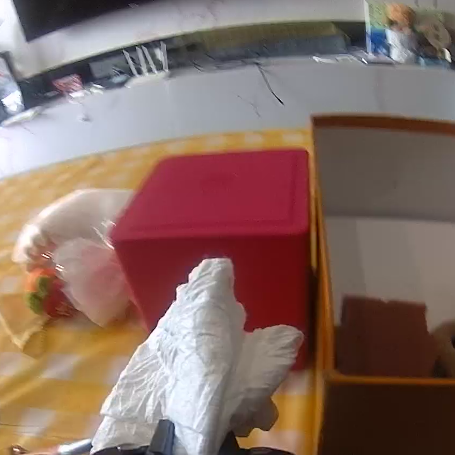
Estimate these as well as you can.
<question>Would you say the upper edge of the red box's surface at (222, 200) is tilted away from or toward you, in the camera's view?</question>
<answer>away</answer>
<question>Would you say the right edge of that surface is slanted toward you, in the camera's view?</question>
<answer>yes</answer>
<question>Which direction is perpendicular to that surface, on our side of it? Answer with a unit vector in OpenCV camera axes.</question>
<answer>[-0.15, -0.82, -0.55]</answer>
